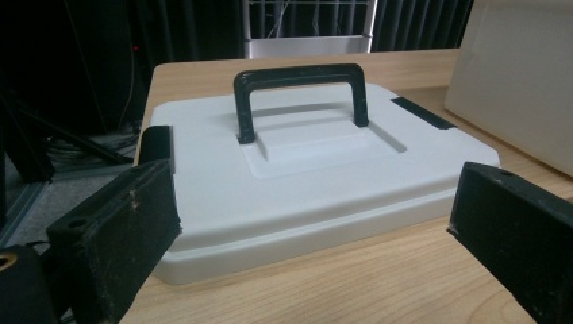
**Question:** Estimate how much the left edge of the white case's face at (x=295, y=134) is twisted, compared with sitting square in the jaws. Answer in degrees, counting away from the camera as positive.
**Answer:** -1

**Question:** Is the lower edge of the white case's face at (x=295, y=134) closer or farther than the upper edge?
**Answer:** Closer.

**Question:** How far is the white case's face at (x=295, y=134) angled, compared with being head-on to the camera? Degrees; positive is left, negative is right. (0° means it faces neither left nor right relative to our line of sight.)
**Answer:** -5

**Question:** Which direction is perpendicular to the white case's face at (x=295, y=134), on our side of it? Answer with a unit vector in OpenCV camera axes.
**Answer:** (0.02, -0.82, -0.58)

